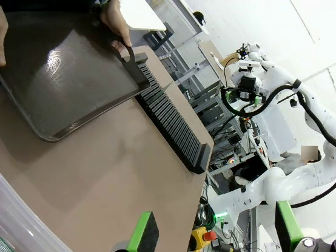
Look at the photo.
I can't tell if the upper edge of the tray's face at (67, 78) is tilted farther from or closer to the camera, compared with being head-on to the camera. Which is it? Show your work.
Normal (right, down, forward): [0.74, -0.42, -0.52]
Result: Farther.
